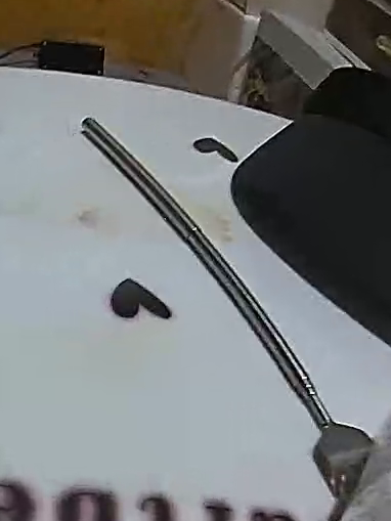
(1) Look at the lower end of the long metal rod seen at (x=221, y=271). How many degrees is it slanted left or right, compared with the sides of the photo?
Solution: 38° right
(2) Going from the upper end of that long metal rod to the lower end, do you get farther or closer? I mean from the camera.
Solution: Closer
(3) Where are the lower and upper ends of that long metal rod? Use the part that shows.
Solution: (x=335, y=443) and (x=82, y=121)
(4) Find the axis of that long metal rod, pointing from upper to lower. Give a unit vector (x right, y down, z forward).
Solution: x=0.49, y=0.64, z=-0.58
